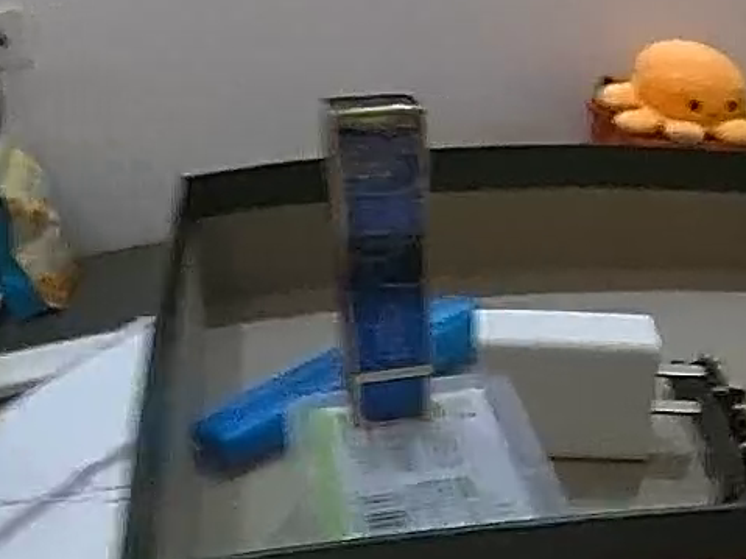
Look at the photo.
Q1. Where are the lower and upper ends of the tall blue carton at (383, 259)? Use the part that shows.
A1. (392, 423) and (374, 95)

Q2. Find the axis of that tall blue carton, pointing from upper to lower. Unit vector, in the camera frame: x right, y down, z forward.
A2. [0.05, 0.91, 0.42]

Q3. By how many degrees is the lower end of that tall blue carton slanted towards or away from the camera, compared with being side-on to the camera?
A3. 24° away from the camera

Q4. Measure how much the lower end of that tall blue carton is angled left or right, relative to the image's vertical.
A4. 3° right

